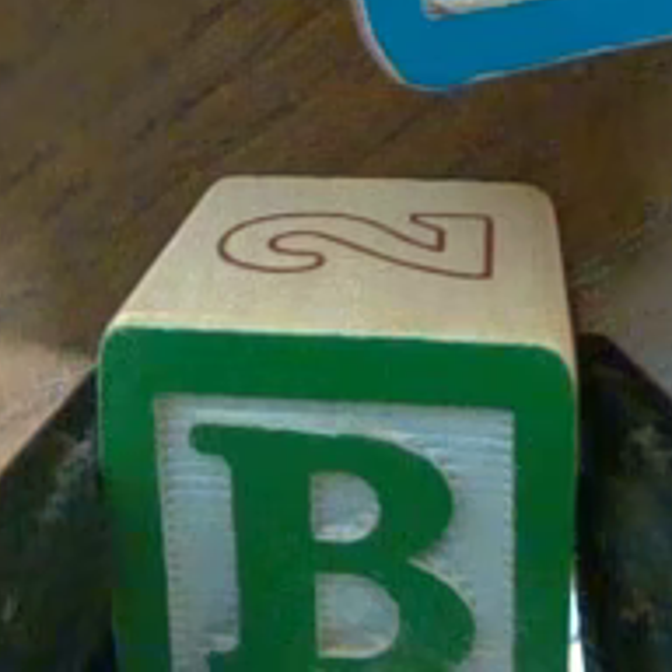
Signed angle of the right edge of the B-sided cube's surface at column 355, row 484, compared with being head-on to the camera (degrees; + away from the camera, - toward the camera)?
-7
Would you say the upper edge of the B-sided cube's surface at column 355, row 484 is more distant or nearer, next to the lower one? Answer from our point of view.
nearer
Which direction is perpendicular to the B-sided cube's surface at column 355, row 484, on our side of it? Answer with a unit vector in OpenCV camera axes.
x=-0.11, y=0.41, z=-0.90
